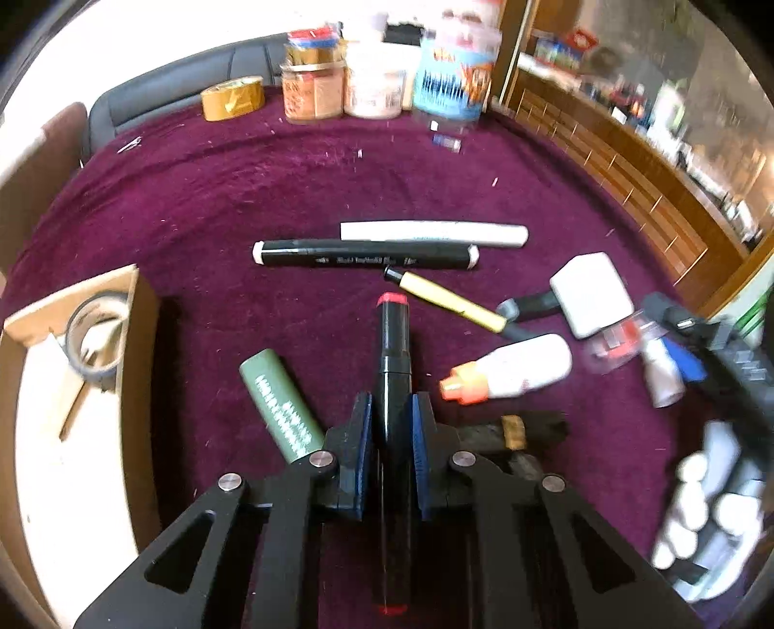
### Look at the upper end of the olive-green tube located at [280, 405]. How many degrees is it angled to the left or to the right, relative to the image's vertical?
27° to the left

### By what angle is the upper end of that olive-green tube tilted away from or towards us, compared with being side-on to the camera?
20° away from us

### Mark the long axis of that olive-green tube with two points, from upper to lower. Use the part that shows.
[256, 353] and [307, 456]

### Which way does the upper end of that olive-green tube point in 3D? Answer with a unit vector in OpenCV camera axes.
[-0.54, -0.74, 0.40]

